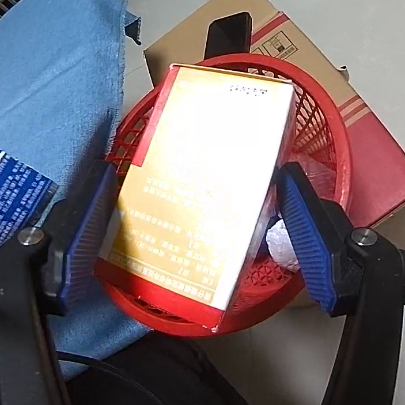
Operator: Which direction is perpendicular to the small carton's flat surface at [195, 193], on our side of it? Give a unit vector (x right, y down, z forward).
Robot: x=-0.24, y=-0.13, z=-0.96
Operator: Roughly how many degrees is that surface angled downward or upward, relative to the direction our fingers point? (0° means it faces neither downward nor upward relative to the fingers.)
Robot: 43° upward
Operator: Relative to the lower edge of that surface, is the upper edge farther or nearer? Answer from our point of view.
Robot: farther
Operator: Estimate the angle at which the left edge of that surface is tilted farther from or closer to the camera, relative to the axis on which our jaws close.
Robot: 16° farther from the camera
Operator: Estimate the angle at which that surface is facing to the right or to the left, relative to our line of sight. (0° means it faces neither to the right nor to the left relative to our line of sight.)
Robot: 15° to the left
